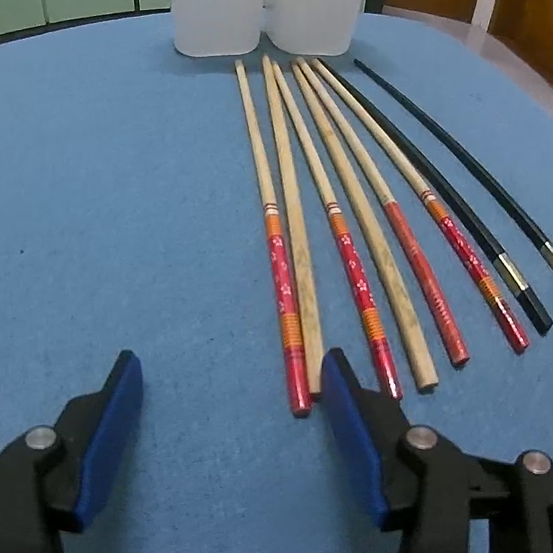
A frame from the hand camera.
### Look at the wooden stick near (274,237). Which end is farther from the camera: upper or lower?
Upper.

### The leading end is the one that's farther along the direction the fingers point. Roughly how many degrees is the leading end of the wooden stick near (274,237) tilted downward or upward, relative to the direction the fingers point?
36 degrees up.

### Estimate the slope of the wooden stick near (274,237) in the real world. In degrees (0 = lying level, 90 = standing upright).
0 degrees.

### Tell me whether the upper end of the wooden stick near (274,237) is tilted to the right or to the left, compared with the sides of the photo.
Left.

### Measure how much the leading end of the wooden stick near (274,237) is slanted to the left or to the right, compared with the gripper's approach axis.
5 degrees left.

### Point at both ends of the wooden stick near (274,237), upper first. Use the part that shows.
(239,59) and (303,415)

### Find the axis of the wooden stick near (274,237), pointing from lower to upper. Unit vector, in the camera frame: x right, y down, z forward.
x=-0.13, y=-0.80, z=0.59

